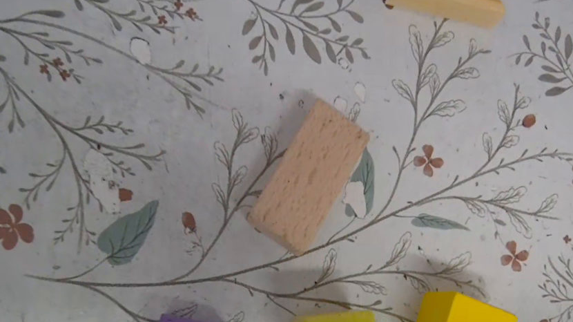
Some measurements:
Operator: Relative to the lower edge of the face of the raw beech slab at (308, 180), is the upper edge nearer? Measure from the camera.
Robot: Nope.
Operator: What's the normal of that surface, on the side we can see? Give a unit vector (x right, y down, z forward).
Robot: [0.17, -0.27, -0.95]
